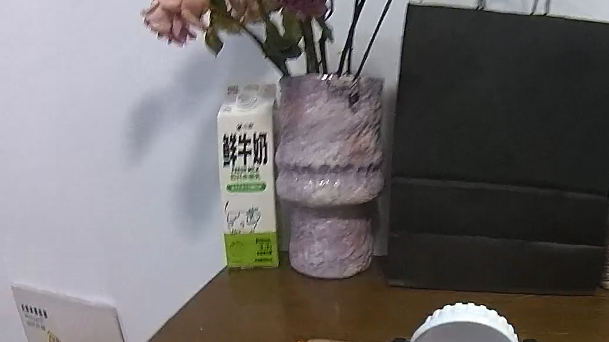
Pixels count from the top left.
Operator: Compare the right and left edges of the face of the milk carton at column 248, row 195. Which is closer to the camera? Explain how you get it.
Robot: Normal (right, down, forward): (-0.07, 0.15, -0.99)
Result: Right
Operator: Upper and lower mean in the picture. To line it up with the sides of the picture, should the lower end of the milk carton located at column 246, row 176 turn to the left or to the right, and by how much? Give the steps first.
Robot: Ends: lower column 255, row 268; upper column 244, row 84
Result: Turn it left by 3°
